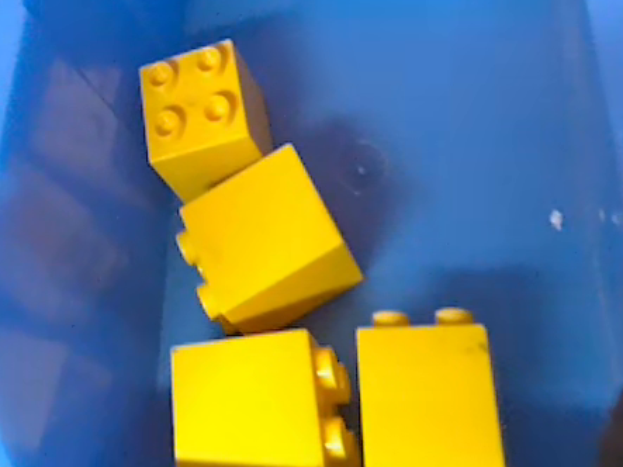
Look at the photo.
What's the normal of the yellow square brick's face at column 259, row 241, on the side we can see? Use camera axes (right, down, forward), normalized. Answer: [-0.20, -0.26, -0.94]
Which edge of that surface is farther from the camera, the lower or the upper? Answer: upper
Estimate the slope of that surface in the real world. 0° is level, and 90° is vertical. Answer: 3°
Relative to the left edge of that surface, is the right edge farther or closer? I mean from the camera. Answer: closer
